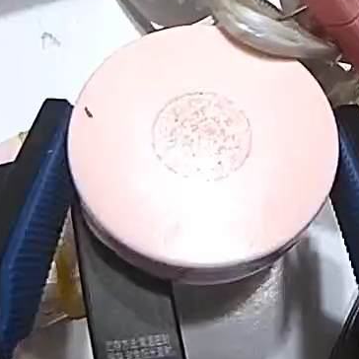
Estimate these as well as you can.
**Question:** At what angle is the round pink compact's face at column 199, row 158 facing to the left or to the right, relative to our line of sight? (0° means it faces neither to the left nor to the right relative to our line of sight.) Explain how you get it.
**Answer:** Normal (right, down, forward): (0.01, -0.31, -0.95)
Result: 2° right

